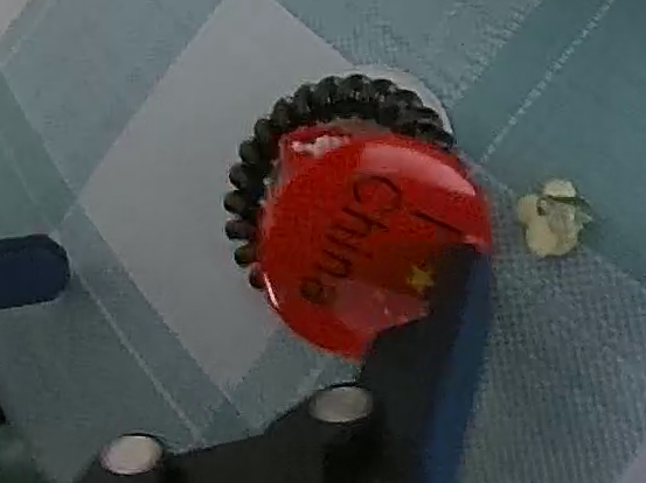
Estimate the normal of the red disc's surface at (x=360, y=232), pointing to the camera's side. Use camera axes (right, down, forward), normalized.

[-0.07, 0.40, -0.91]

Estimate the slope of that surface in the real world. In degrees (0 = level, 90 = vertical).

40°

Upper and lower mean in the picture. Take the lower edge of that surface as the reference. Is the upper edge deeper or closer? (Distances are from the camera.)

closer

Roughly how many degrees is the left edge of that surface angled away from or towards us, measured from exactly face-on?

away by 1°

